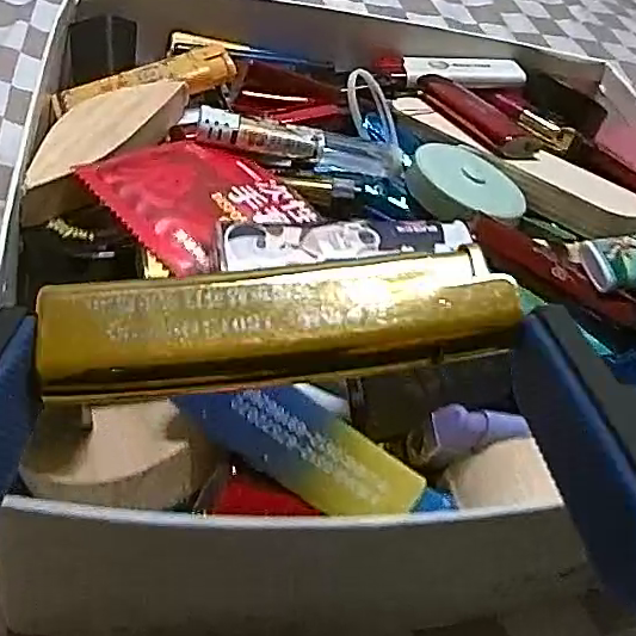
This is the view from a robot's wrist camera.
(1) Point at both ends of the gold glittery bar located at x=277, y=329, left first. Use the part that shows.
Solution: x=34, y=349 and x=519, y=294
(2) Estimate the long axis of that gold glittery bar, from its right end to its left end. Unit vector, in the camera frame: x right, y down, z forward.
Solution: x=-0.99, y=0.12, z=-0.08
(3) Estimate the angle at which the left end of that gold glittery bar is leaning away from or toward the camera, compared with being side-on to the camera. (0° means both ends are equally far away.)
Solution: 1° toward the camera
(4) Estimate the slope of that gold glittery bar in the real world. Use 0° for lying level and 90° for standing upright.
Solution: 16°
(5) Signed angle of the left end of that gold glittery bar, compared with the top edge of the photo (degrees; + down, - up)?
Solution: 6
